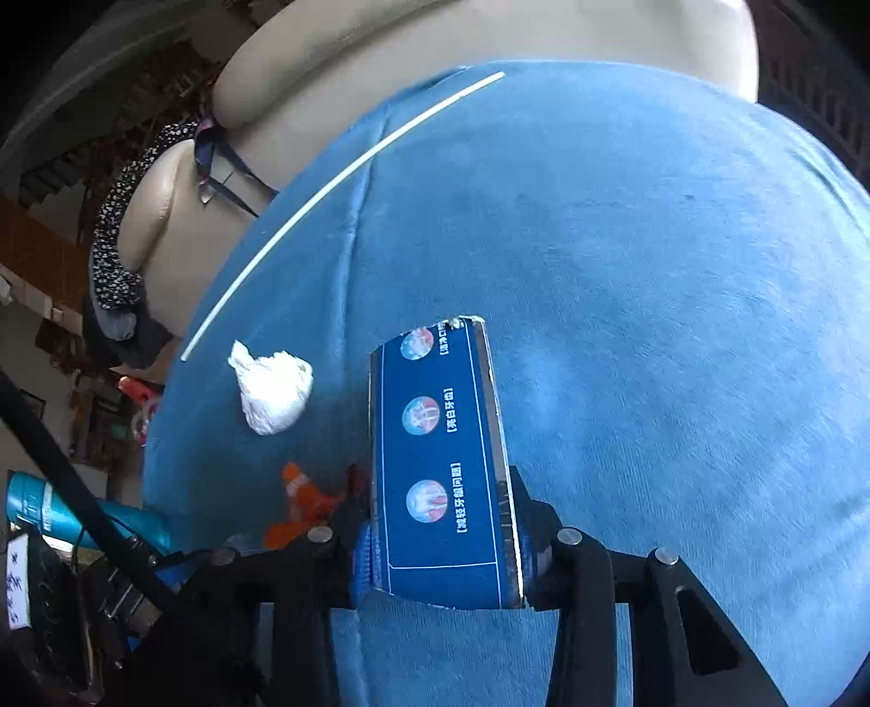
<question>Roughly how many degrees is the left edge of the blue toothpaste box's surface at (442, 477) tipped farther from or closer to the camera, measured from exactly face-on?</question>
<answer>16° farther</answer>
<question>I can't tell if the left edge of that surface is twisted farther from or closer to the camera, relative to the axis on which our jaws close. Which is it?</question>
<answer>farther</answer>
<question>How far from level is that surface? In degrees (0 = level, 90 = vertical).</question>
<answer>12°</answer>
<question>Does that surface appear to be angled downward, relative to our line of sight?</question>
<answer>no</answer>
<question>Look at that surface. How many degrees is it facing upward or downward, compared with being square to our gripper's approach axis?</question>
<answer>41° up</answer>
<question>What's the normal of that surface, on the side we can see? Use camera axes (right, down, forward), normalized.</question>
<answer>(-0.29, -0.50, -0.82)</answer>
